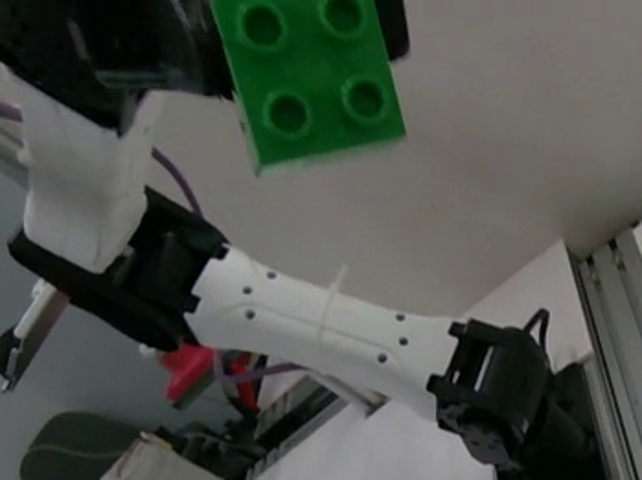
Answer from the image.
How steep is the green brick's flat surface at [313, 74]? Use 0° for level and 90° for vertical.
76 degrees.

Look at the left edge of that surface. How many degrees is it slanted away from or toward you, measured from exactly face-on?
4 degrees toward.

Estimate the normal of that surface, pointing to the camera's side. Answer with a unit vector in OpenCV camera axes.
[0.06, -0.06, -1.00]

